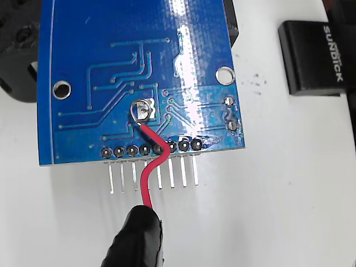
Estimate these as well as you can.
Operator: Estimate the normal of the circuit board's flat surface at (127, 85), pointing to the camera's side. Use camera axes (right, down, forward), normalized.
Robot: [0.08, -0.19, -0.98]
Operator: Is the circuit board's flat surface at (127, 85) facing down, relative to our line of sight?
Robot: no
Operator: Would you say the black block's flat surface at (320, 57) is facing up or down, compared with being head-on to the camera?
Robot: up
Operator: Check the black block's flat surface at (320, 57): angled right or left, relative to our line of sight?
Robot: right
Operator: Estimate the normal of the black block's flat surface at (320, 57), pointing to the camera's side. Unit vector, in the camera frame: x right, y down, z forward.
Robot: [0.09, -0.21, -0.97]
